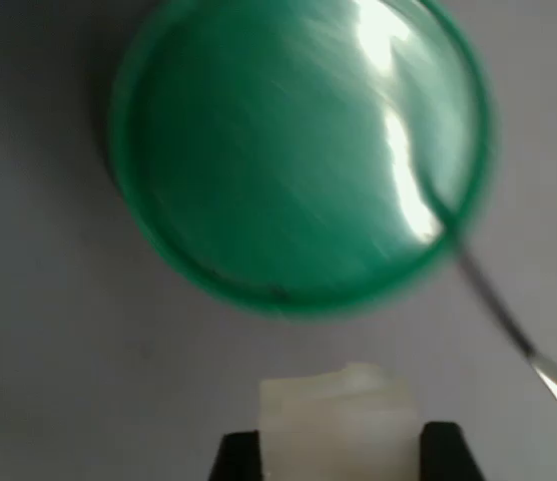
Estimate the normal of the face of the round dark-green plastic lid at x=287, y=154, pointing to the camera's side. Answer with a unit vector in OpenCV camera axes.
[-0.02, 0.46, -0.89]
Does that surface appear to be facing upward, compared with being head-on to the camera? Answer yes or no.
no
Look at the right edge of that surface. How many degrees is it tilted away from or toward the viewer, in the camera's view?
0°
